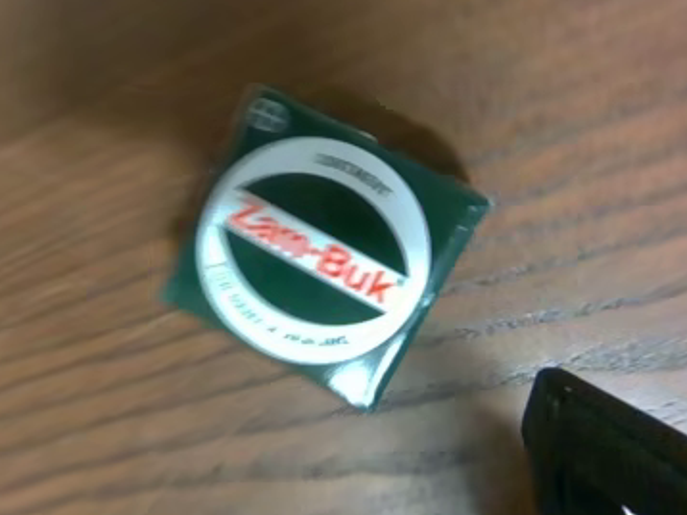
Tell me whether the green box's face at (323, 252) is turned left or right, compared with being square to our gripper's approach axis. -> Left.
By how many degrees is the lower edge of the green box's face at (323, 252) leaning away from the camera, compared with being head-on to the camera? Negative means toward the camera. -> 12
